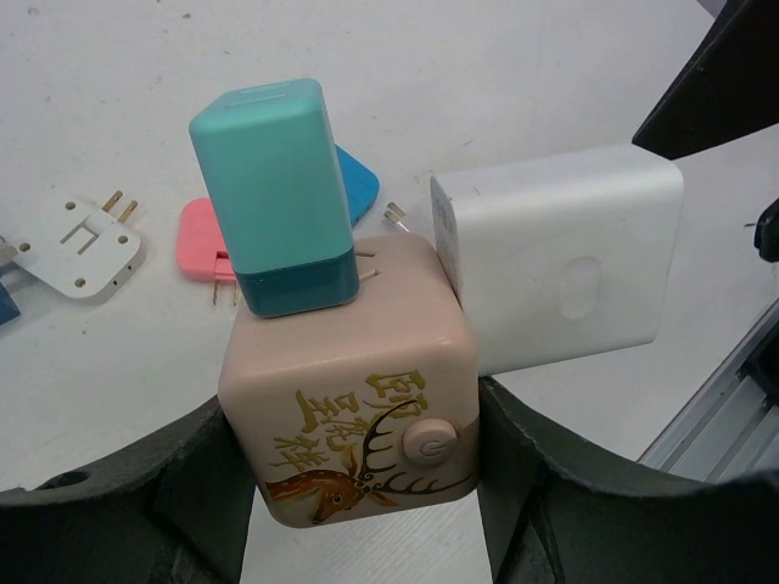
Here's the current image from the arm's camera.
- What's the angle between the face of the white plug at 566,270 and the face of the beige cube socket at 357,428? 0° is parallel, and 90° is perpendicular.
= 3°
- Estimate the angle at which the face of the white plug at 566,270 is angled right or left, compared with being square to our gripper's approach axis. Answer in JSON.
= {"direction": "right", "degrees": 6}
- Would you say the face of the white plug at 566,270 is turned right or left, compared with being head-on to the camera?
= right
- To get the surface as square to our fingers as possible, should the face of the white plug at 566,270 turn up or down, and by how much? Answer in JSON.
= {"turn": "down", "degrees": 24}
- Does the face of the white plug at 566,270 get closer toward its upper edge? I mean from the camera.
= yep
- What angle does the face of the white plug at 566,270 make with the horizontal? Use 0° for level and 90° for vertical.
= 45°
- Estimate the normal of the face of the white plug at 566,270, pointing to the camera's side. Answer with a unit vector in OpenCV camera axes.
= [0.10, 0.41, -0.91]
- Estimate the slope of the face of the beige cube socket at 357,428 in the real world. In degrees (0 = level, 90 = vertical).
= 47°
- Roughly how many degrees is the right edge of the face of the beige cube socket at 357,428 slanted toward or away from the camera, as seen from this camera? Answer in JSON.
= {"direction": "away", "degrees": 4}
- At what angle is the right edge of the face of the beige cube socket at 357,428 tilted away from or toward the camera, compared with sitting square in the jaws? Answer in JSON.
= {"direction": "away", "degrees": 6}
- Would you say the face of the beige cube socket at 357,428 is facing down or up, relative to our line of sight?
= down
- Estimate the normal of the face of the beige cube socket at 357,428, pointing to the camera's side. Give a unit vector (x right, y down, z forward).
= [0.10, 0.45, -0.89]
